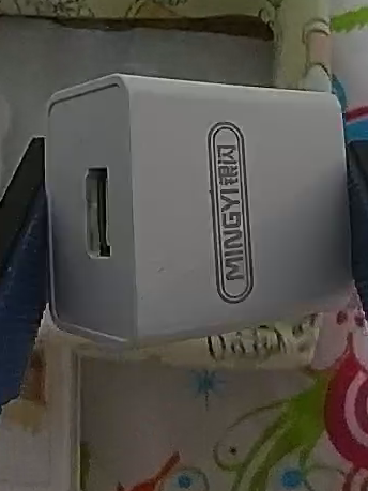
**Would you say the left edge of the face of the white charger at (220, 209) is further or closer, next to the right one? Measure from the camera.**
Closer

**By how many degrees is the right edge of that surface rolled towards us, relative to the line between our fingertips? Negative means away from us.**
-32

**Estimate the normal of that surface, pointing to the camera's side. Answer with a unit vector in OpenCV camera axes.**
[0.51, -0.06, -0.86]

